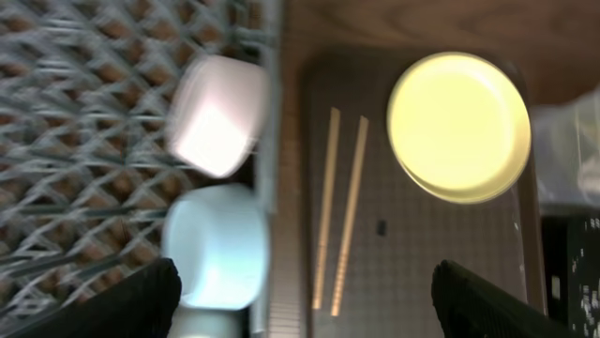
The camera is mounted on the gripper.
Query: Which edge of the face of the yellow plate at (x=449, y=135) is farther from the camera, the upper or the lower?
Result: Upper
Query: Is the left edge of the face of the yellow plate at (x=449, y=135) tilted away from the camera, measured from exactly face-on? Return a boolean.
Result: False
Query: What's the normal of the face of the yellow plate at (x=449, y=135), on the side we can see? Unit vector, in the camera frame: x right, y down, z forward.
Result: (0.08, -0.10, -0.99)
